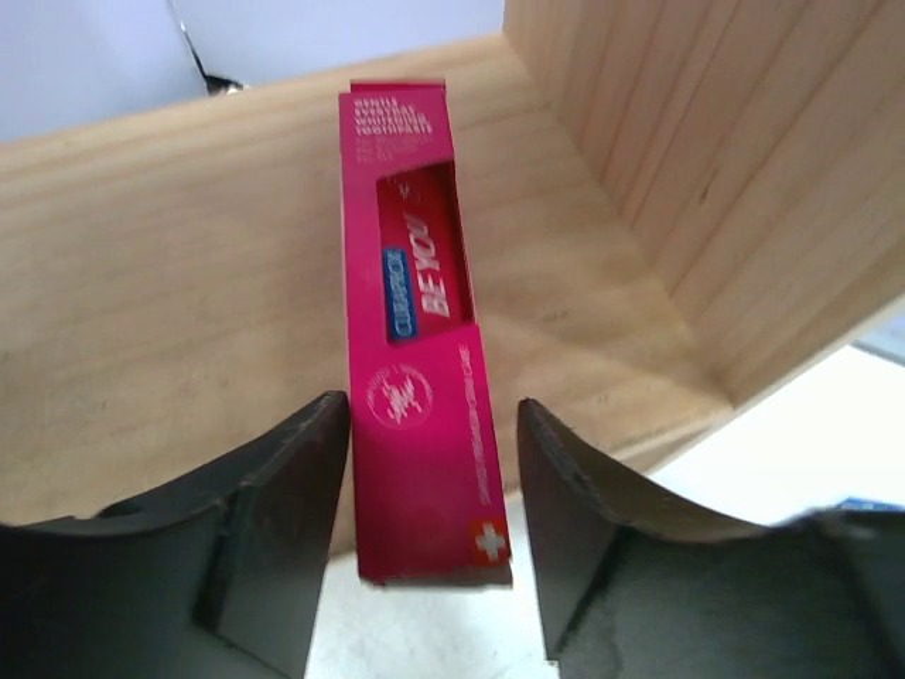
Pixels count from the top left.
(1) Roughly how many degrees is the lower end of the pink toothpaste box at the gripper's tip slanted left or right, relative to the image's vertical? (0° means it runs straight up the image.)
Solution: Right by 5°
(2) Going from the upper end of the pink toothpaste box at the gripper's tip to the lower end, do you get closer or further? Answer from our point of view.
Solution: Closer
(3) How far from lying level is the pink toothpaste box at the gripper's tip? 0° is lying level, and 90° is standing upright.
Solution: 3°
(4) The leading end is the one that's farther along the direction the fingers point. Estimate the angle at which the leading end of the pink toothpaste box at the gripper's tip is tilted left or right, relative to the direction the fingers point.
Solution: Left by 7°
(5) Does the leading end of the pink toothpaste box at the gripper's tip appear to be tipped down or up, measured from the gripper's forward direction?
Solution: Up
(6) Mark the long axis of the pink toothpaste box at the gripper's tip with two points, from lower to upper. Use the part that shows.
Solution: (434, 589) and (390, 80)
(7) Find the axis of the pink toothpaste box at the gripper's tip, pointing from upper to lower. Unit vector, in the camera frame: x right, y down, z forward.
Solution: [0.11, 0.87, -0.48]
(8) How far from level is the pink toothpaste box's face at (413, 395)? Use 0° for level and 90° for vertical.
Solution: 1°
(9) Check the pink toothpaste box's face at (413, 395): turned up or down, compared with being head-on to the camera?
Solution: Up
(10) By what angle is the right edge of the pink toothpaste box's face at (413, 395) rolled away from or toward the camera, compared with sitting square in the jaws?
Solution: Away by 1°
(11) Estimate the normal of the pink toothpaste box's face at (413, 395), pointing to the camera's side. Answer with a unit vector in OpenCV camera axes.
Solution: [0.02, -0.46, -0.89]
